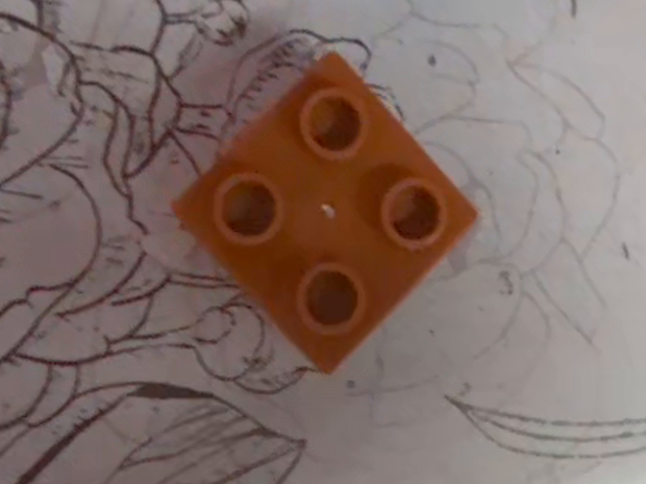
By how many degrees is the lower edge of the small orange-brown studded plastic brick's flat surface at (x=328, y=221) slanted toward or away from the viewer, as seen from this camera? 2° toward the viewer.
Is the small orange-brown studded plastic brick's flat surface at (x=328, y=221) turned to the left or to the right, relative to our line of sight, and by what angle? 3° to the right.
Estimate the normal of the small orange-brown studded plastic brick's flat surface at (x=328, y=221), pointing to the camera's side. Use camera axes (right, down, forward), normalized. (0.04, -0.02, -1.00)
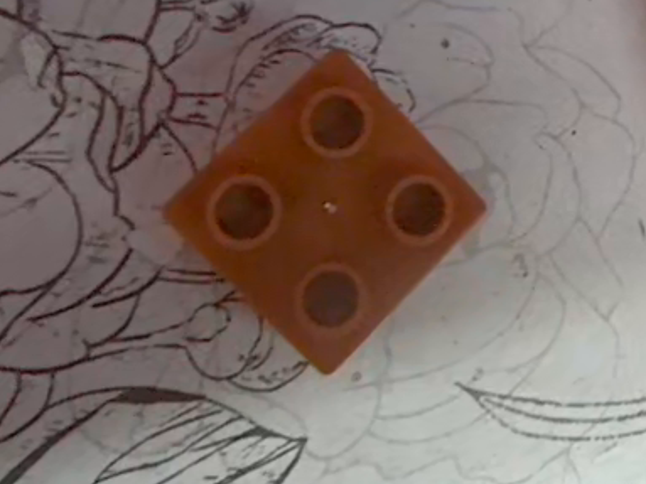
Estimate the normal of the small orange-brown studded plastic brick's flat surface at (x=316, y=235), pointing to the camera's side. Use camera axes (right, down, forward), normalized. (-0.06, 0.06, -1.00)
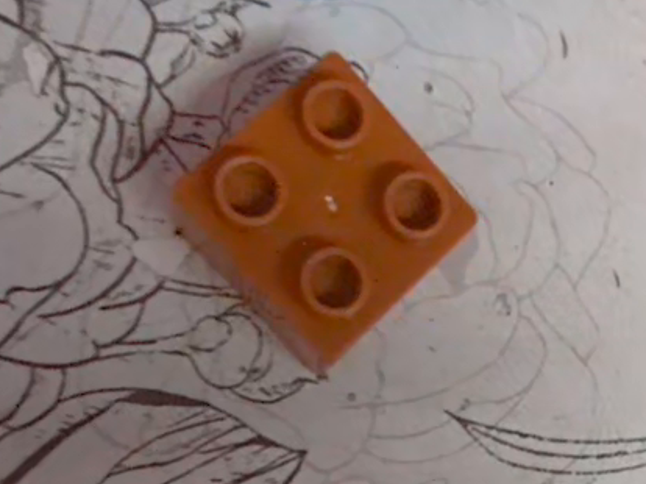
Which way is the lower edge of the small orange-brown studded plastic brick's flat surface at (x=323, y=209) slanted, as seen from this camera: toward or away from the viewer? Toward the viewer.
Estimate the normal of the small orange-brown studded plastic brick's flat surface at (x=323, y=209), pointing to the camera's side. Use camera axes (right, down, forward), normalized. (0.10, -0.19, -0.98)
